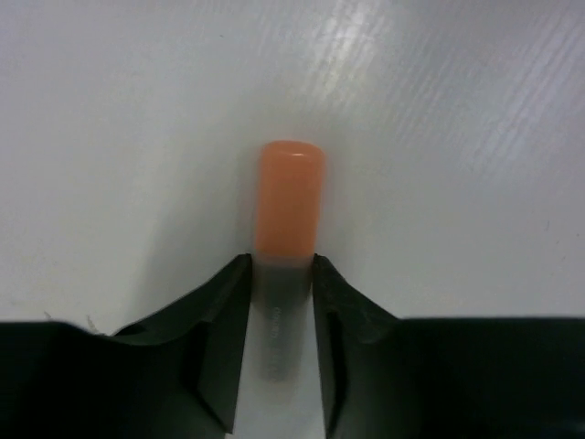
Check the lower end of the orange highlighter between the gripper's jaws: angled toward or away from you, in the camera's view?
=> away
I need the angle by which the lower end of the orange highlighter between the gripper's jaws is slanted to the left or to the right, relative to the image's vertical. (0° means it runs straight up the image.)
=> 3 deg left
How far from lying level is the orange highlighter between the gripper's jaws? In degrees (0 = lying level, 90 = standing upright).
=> 7 deg
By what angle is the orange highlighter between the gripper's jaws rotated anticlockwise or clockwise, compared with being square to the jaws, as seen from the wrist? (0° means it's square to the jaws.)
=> 5 deg clockwise
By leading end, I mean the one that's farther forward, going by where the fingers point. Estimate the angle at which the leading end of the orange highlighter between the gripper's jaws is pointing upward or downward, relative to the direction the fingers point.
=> 61 deg up
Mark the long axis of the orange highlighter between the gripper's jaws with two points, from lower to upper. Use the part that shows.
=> x=277, y=382 and x=292, y=141
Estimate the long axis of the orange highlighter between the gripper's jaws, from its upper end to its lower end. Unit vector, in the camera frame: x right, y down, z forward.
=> (-0.06, 0.93, 0.36)
